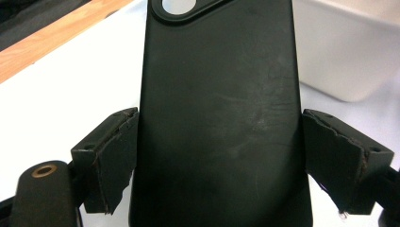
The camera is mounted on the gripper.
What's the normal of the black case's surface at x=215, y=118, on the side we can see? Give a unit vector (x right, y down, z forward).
(-0.03, -0.17, -0.99)

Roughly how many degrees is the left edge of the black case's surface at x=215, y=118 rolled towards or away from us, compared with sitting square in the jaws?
away from us by 2 degrees

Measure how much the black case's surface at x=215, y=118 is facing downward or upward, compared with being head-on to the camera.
upward by 8 degrees

